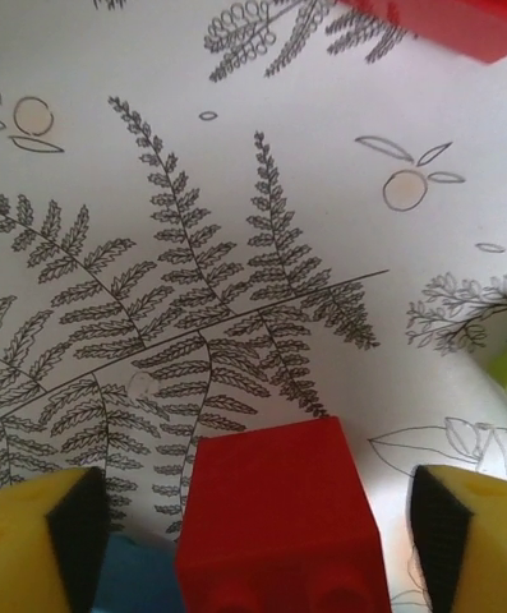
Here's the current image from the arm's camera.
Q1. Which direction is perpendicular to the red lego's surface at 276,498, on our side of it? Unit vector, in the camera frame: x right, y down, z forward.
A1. (-0.16, -0.96, -0.24)

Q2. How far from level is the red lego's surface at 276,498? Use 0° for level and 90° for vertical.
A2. 90 deg

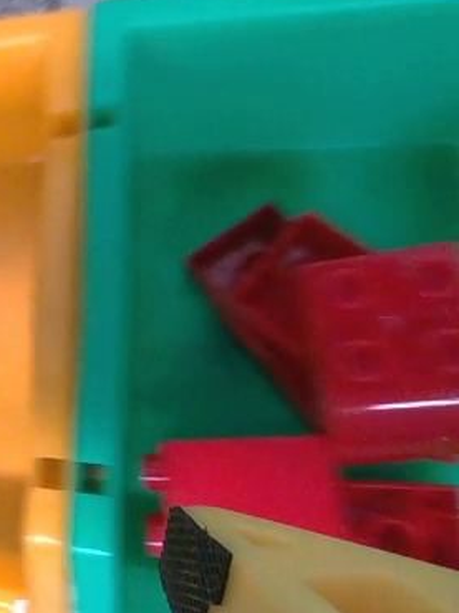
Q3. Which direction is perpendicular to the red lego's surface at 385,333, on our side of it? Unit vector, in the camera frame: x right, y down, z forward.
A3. (-0.02, -0.10, -0.99)

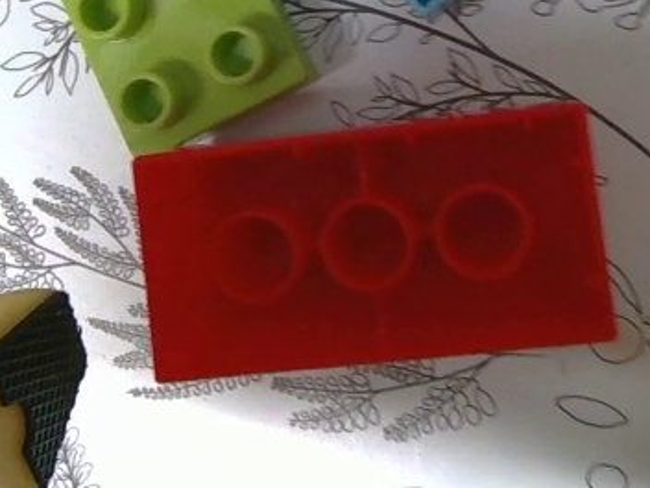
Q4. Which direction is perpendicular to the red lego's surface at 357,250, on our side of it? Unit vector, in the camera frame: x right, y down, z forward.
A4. (-0.19, 0.20, -0.96)

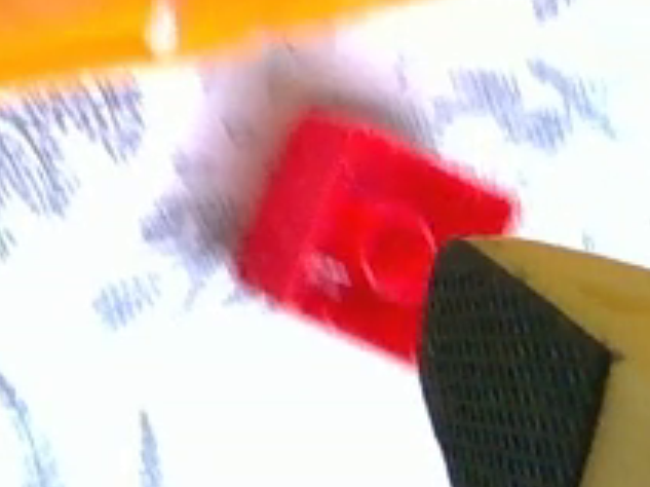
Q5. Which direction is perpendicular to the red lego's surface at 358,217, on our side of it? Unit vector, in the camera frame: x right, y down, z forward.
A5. (0.47, 0.20, -0.86)

